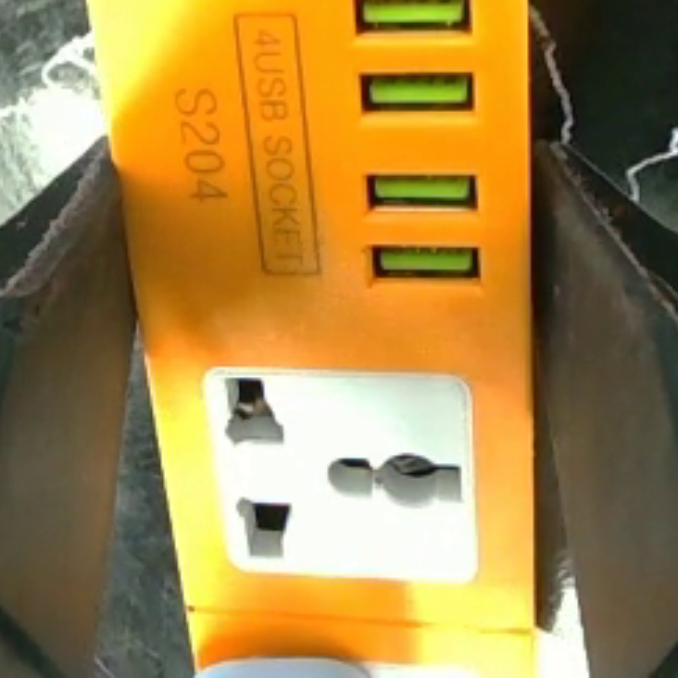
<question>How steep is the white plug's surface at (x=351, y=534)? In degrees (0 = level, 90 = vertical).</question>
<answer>10°</answer>
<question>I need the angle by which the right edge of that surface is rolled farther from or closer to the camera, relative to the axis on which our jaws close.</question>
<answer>closer by 8°</answer>
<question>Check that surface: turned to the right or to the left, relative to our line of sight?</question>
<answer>left</answer>
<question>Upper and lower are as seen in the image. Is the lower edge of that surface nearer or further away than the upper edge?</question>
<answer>further away</answer>
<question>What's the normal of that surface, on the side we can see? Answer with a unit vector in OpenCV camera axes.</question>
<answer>[-0.14, 0.59, -0.79]</answer>
